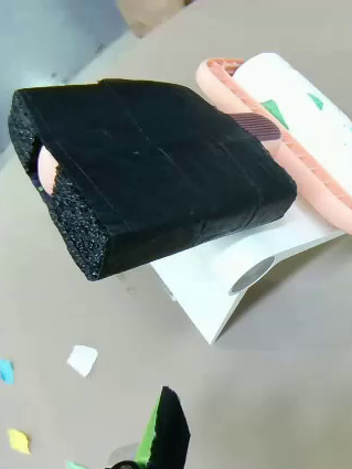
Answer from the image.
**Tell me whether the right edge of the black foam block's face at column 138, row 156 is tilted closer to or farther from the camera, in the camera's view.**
Farther from the camera.

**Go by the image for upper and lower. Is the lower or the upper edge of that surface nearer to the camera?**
The lower edge.

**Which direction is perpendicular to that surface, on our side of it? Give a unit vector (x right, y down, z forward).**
x=0.34, y=-0.62, z=-0.70

